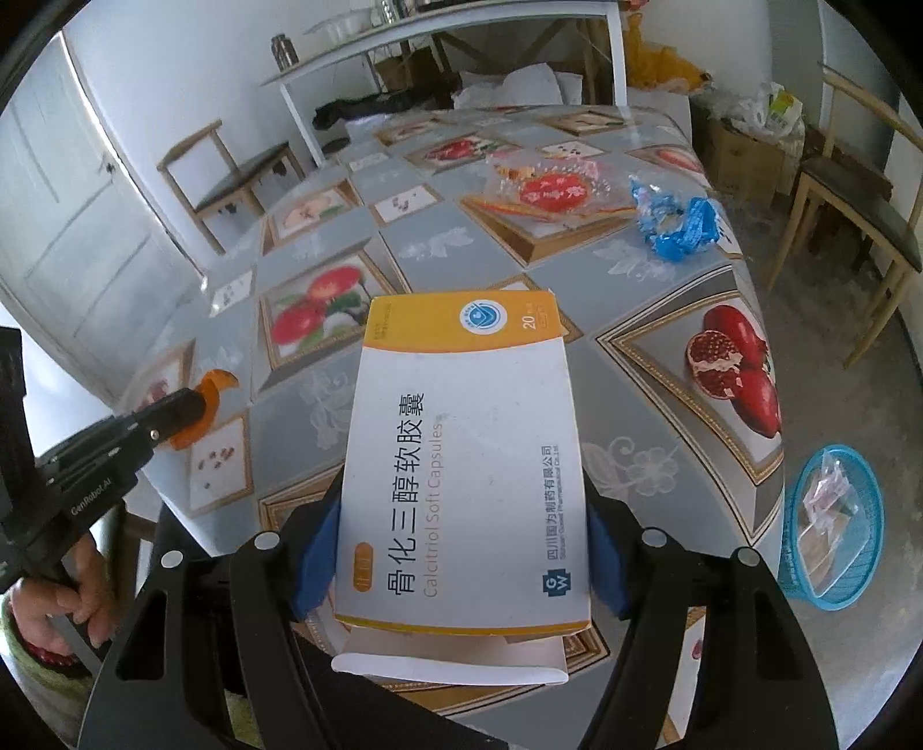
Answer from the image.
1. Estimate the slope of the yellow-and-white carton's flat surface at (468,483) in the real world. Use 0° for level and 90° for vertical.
10 degrees
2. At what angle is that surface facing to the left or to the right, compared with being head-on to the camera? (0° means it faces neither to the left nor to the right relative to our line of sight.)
3 degrees left
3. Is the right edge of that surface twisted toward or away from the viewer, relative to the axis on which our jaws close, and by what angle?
5 degrees toward
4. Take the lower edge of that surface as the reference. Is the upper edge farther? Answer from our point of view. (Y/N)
Y
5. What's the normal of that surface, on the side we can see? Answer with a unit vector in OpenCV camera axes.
x=-0.07, y=-0.52, z=-0.85
